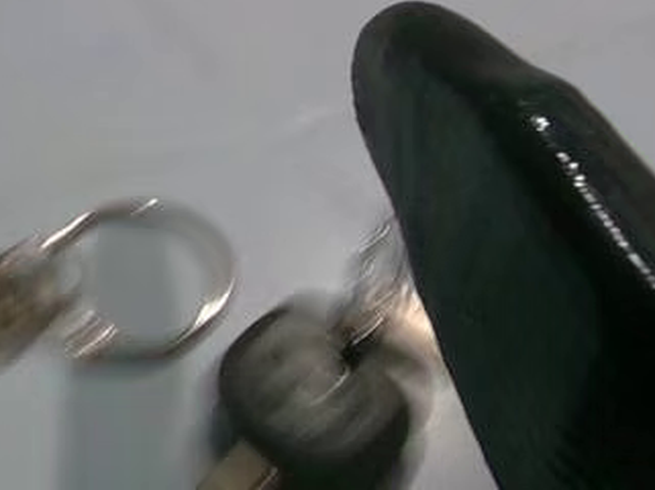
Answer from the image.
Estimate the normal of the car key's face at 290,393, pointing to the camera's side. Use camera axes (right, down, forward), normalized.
[0.01, -0.69, -0.72]

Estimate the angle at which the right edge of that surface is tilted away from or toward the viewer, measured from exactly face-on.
0°

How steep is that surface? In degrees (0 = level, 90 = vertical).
4°

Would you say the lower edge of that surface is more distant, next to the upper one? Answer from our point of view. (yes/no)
no

